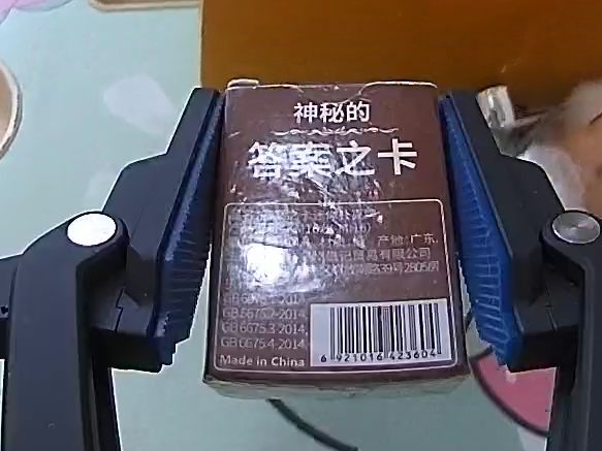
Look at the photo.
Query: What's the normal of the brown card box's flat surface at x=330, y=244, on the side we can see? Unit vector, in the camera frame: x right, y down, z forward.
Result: [-0.08, -0.33, -0.94]
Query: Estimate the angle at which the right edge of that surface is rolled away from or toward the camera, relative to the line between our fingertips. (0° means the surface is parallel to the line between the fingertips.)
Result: 3° toward.
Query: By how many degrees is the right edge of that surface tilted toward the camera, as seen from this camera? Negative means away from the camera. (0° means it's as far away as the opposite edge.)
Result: 2
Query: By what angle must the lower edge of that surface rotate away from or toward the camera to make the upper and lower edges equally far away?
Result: Turn it 18° away from the camera.
